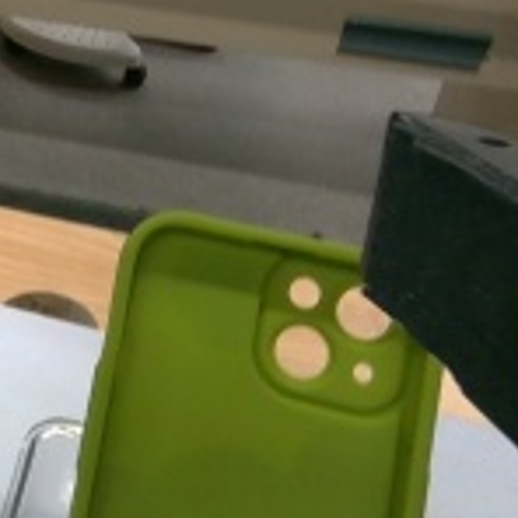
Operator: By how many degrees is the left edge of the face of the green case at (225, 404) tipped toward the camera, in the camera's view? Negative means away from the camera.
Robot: 7
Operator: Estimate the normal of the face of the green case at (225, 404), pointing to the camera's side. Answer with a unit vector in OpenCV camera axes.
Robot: (0.16, 0.00, -0.99)
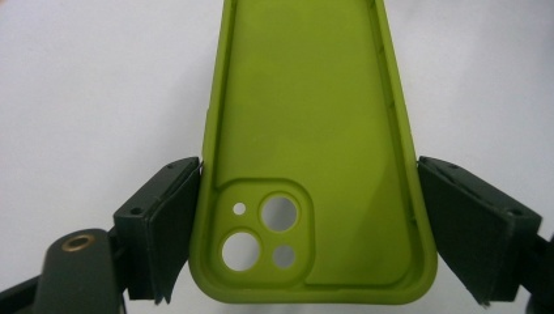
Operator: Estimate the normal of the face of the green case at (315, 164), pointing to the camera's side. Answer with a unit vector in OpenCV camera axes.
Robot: (0.00, -0.40, -0.92)
